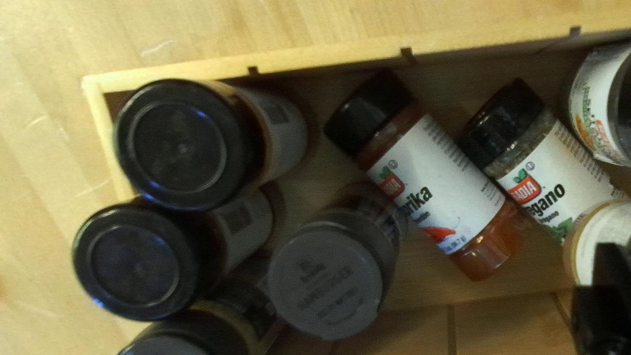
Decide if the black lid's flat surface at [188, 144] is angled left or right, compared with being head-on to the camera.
Left
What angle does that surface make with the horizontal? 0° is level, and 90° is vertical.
5°
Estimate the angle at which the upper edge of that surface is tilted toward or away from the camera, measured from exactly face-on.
Toward by 3°
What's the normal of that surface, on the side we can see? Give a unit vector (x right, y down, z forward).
x=-0.14, y=0.09, z=-0.99
